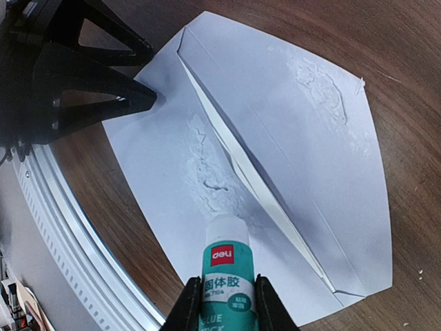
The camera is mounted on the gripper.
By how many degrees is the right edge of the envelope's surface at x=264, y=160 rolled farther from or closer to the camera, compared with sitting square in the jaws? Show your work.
Normal (right, down, forward): (-0.40, 0.07, -0.92)
Line between the fingertips: (1.00, -0.02, -0.03)
Result: closer to the camera by 22 degrees

